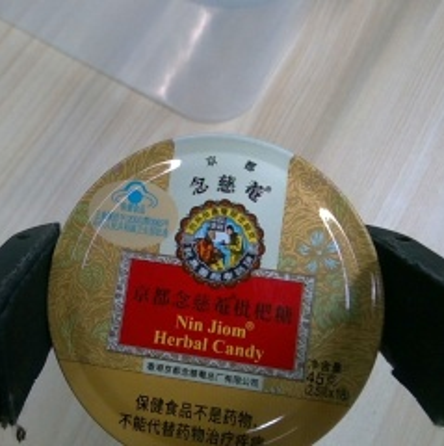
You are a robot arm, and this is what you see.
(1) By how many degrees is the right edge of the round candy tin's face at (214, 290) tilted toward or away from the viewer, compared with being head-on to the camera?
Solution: away from the viewer by 3 degrees
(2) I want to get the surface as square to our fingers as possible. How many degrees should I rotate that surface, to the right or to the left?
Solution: turn it to the right by 3 degrees
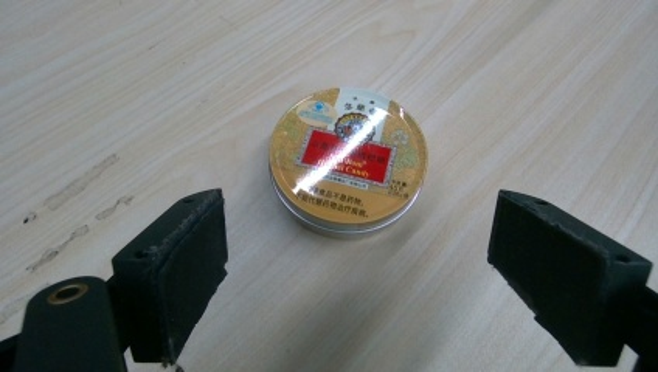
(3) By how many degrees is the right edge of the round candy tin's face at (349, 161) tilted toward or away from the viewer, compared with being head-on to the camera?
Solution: away from the viewer by 4 degrees
